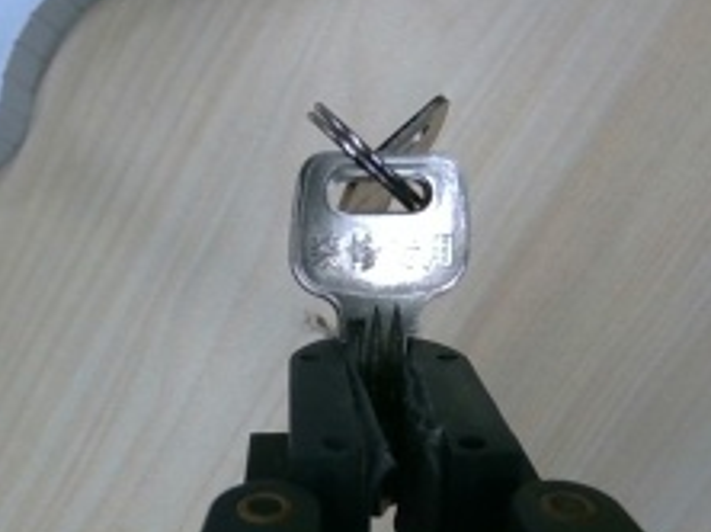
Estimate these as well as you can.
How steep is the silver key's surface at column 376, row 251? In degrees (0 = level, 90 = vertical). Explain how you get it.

Normal (right, down, forward): x=-0.01, y=-0.03, z=-1.00
Up: x=-0.13, y=-0.09, z=-0.99
Result: 7°

